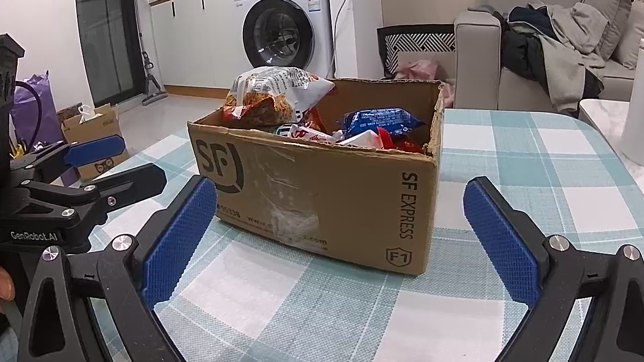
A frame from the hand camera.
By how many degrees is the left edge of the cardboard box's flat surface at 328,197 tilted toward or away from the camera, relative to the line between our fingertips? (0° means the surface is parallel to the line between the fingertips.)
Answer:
24 degrees away.
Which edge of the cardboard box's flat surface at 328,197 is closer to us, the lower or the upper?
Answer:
Upper.
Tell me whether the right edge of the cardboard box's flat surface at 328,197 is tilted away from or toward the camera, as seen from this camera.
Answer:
Toward.
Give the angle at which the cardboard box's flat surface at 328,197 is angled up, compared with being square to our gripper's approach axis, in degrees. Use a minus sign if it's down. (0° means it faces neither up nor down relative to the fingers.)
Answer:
-5
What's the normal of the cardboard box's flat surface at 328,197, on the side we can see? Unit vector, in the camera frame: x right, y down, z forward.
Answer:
(-0.45, 0.53, -0.72)
